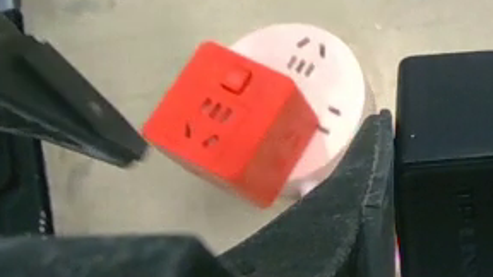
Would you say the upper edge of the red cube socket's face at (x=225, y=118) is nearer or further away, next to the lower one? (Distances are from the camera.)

Further away.

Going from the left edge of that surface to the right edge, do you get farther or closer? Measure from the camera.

Closer.

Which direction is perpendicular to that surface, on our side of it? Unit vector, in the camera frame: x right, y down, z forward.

(-0.31, -0.32, -0.90)

